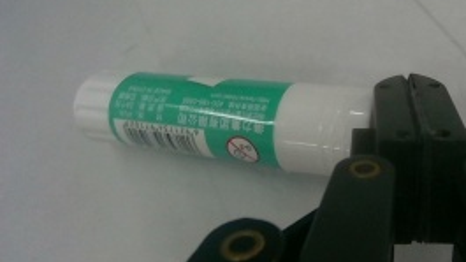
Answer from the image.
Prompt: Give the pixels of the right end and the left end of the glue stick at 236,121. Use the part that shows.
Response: 367,137 and 74,100

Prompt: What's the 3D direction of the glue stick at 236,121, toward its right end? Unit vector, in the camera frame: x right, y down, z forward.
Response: x=0.86, y=0.13, z=-0.50

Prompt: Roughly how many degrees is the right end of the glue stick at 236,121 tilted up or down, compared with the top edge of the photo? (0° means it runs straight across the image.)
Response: 7 degrees down

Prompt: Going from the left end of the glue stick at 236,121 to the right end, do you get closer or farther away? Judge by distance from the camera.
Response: closer

